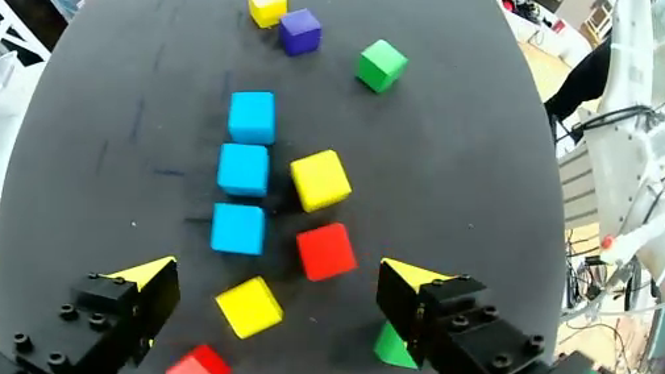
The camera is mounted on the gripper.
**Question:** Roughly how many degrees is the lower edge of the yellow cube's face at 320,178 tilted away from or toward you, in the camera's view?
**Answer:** Toward by 17 degrees

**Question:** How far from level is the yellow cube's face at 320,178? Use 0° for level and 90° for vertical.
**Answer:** 1 degree

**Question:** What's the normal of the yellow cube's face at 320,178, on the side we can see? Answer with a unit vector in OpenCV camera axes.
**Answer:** [0.14, -0.25, -0.96]

